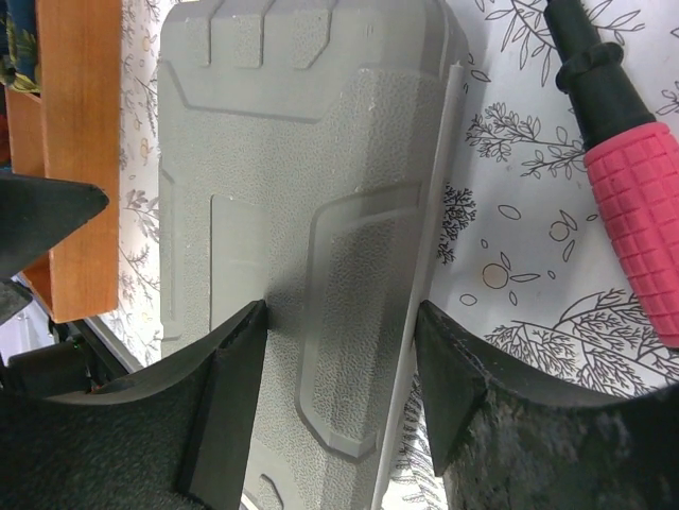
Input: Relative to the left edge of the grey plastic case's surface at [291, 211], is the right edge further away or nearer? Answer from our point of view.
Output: nearer
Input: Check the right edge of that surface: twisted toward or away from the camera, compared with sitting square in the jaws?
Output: toward
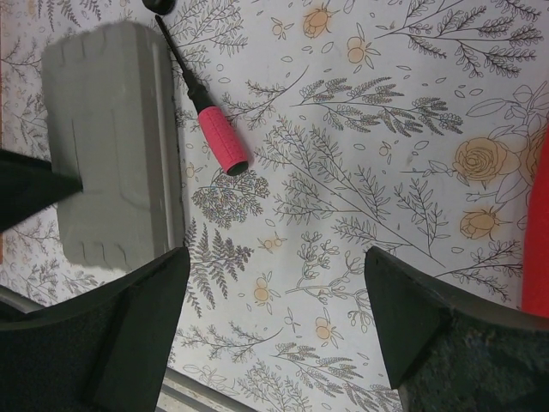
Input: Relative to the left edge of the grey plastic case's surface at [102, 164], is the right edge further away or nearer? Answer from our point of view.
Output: nearer
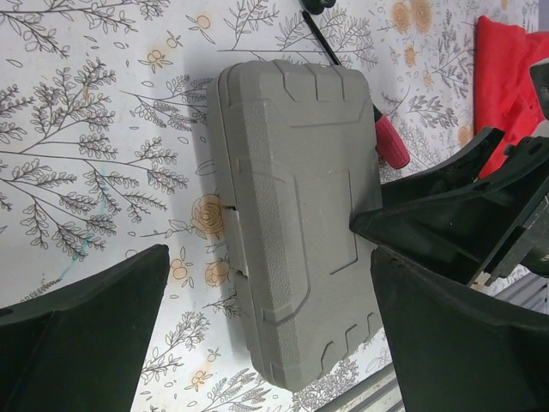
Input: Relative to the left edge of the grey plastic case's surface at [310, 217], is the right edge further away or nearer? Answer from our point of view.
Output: further away
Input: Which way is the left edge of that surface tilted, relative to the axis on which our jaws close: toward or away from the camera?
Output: toward
